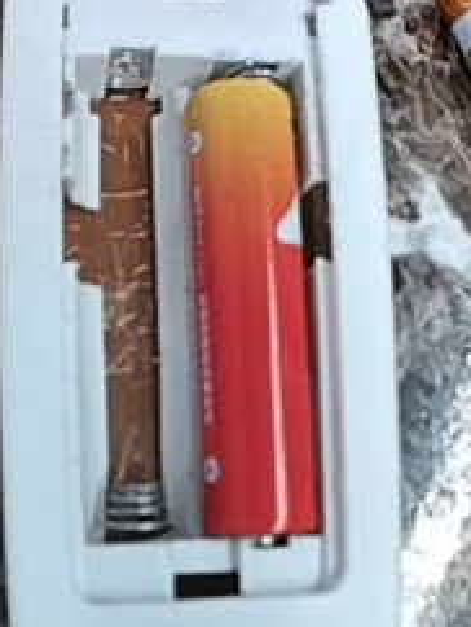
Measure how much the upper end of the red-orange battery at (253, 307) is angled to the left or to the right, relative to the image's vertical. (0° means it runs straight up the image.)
4 degrees to the left.
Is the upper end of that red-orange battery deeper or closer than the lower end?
Deeper.
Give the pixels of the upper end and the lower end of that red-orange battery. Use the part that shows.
(235, 77) and (267, 538)
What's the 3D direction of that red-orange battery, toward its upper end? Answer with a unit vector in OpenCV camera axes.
(-0.06, -0.98, 0.19)
